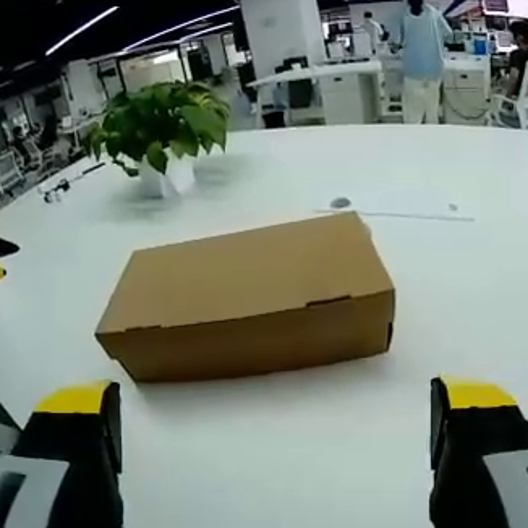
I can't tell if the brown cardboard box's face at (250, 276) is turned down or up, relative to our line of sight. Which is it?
up
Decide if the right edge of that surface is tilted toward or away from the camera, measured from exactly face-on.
toward
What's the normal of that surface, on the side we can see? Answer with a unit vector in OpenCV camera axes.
x=-0.21, y=-0.79, z=-0.57
